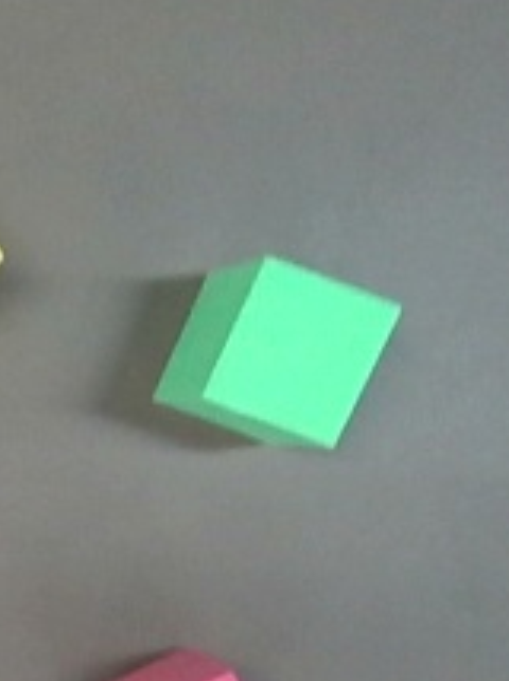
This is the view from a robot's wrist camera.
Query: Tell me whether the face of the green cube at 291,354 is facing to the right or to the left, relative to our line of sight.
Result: right
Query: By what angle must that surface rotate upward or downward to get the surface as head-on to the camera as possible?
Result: turn it 1 degree down
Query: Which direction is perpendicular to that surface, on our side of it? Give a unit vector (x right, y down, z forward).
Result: (0.37, -0.04, -0.93)
